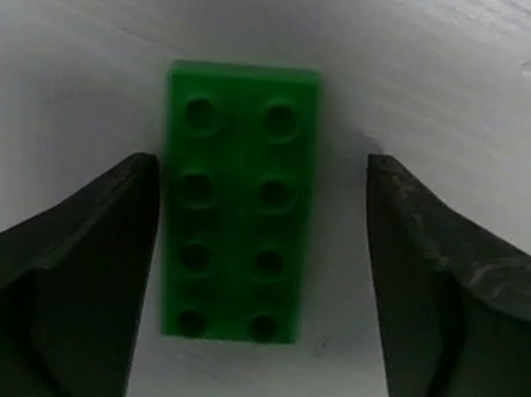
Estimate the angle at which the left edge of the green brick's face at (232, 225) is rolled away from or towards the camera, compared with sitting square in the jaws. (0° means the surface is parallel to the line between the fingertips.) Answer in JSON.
{"direction": "towards", "degrees": 1}
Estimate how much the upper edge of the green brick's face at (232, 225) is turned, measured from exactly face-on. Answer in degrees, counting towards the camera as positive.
27
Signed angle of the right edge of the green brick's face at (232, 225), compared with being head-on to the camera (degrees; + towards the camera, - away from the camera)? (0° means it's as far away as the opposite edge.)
4
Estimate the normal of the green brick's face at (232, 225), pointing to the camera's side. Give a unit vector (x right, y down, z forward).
[-0.01, 0.42, -0.91]
